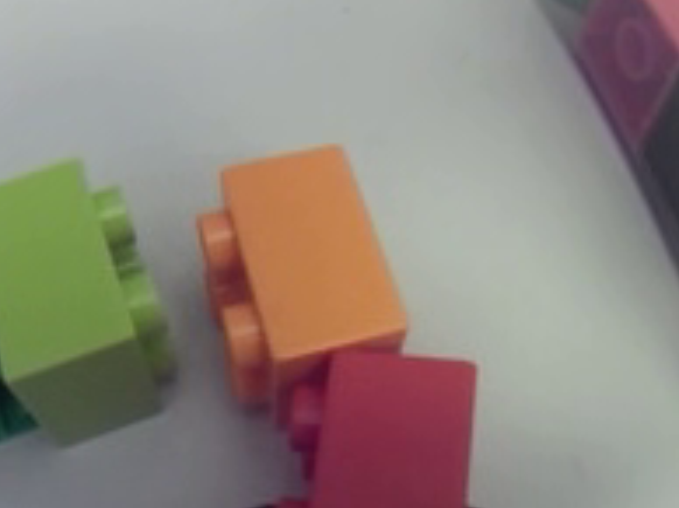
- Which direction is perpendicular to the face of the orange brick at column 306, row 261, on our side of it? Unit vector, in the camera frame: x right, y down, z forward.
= [0.06, -0.46, -0.88]
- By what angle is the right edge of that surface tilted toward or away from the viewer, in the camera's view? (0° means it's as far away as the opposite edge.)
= 2 degrees away
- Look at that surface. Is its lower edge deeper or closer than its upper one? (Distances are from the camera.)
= closer
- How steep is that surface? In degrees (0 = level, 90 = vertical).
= 2 degrees
